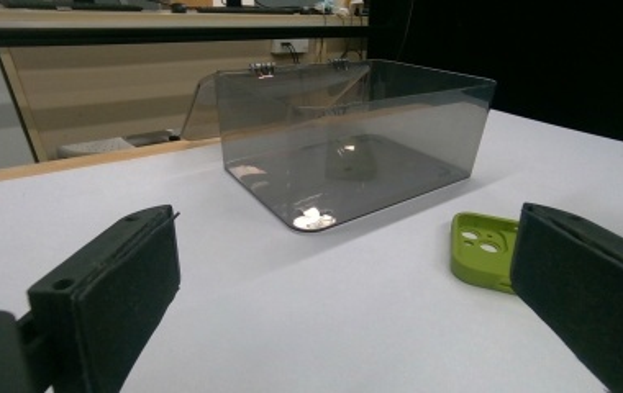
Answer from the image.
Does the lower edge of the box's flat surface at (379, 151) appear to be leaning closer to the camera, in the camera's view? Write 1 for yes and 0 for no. 0
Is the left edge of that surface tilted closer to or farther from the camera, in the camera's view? closer
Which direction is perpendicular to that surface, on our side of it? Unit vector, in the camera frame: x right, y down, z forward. x=0.54, y=0.42, z=-0.73
